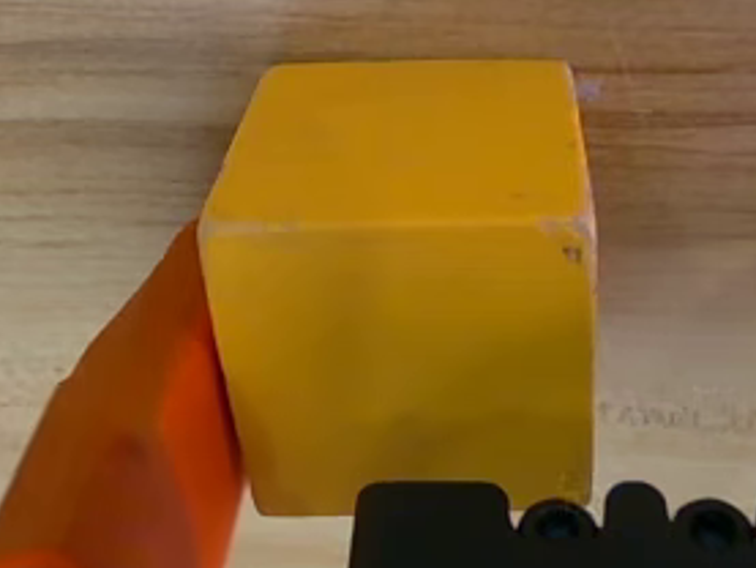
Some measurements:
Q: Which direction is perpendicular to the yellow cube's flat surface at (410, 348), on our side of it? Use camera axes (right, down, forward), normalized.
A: (-0.09, 0.54, -0.84)
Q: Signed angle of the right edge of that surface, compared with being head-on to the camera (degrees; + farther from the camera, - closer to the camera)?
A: -5
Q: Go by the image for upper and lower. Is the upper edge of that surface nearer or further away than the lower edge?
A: Nearer.
